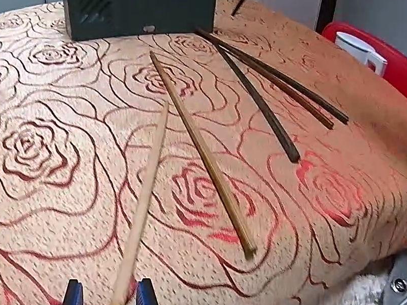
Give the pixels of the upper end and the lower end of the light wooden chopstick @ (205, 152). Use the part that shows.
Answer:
(148, 53) and (252, 256)
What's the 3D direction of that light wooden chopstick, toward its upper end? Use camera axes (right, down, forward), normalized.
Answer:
[-0.31, -0.63, 0.71]
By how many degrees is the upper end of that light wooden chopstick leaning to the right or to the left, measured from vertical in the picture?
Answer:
Left by 27°.
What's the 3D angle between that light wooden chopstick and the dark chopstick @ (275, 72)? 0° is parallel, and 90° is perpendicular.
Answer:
25°.
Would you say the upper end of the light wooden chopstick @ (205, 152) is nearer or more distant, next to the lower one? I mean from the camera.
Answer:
More distant.
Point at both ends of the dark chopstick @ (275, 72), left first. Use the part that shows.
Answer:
(196, 33) and (348, 121)
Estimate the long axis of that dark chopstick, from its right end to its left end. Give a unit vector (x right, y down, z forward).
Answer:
[-0.67, -0.56, 0.49]
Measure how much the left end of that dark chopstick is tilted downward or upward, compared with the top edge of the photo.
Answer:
Up by 30°.
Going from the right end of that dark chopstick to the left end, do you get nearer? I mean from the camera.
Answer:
No.
